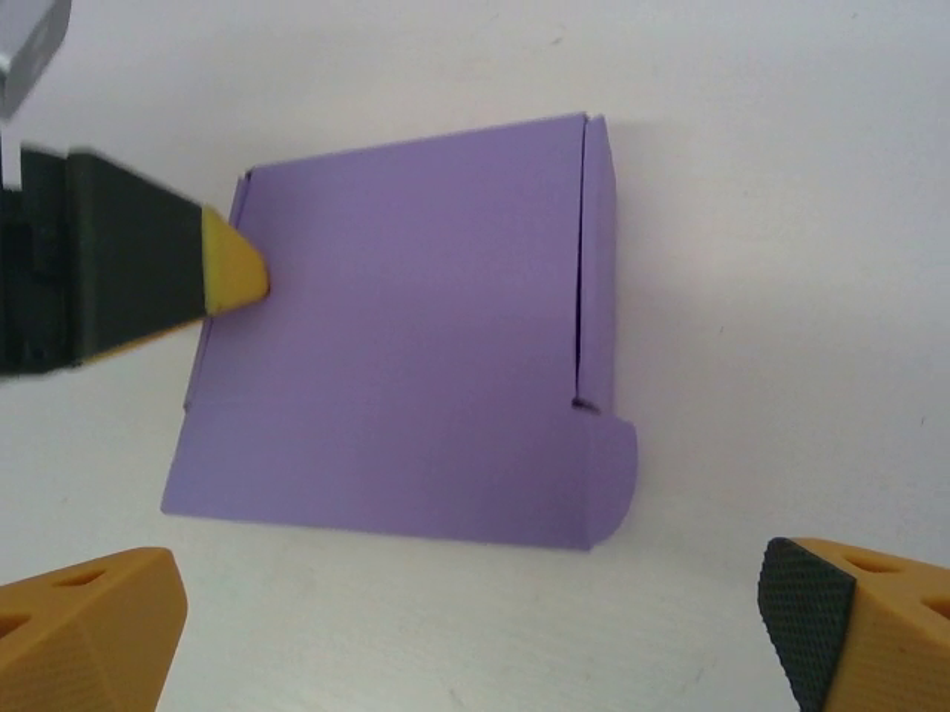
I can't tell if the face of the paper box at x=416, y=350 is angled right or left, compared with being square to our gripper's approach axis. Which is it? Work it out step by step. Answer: Normal (right, down, forward): x=-0.31, y=-0.27, z=-0.91
Fingers: x=0.01, y=-0.44, z=0.90
Result: left
